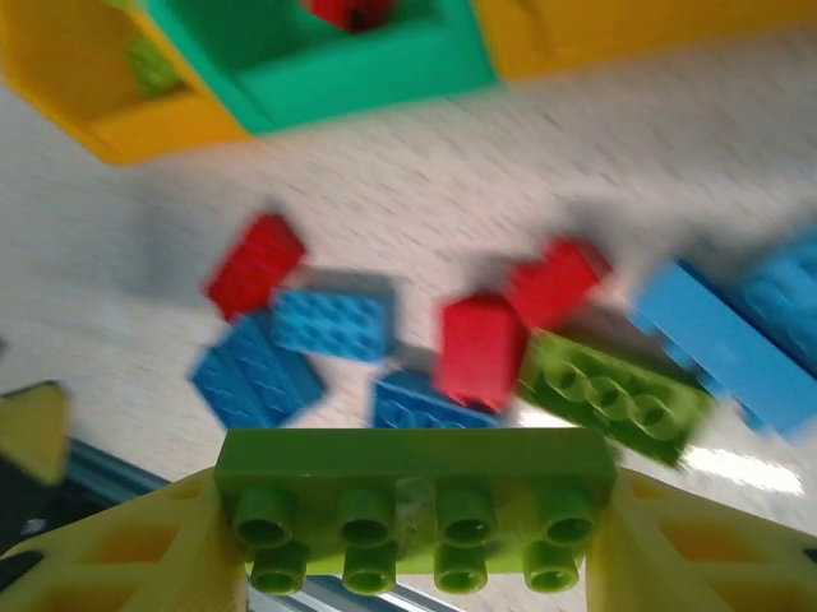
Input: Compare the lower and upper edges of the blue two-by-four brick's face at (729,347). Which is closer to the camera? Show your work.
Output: Normal (right, down, forward): (-0.48, 0.18, -0.86)
Result: The upper edge.
